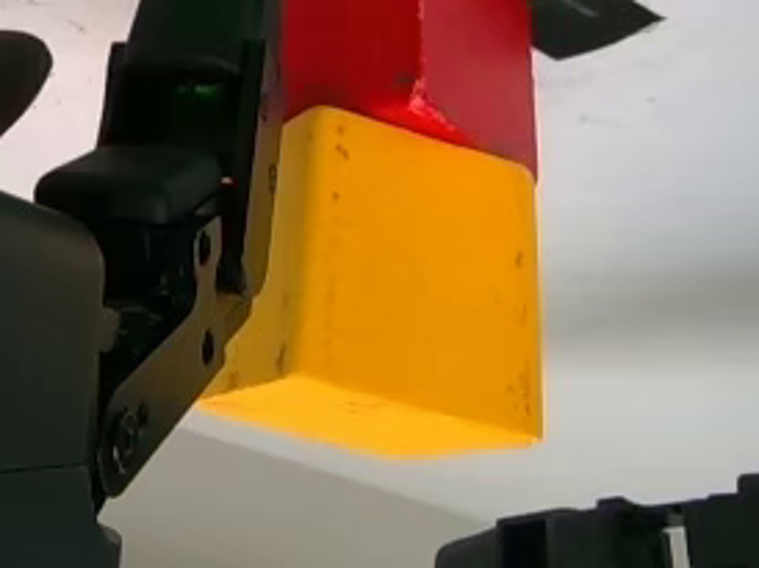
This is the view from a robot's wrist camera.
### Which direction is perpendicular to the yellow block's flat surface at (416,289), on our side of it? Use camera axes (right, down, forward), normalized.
x=0.51, y=-0.19, z=-0.84

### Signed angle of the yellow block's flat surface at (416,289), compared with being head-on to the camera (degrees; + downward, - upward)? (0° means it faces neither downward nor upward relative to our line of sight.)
-13

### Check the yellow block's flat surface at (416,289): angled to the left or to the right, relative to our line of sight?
To the right

